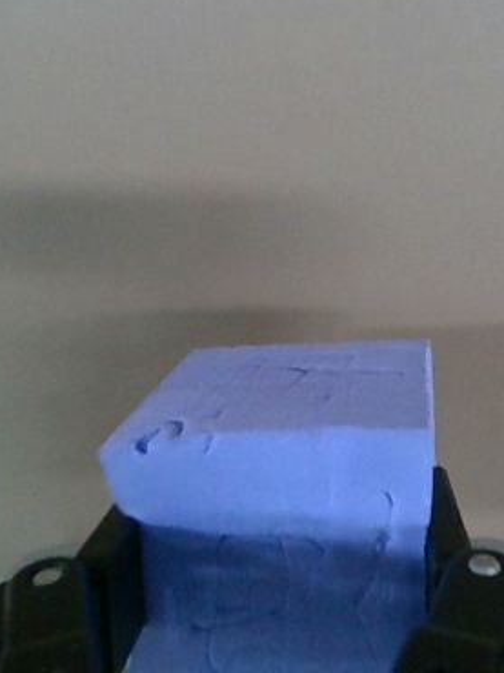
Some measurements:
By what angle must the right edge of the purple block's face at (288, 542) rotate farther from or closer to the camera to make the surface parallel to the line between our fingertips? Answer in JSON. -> {"turn": "farther", "degrees": 3}
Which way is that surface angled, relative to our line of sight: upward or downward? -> Down
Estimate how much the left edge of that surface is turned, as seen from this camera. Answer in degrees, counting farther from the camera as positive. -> 7
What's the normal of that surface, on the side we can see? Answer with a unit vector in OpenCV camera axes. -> x=-0.16, y=0.24, z=-0.96
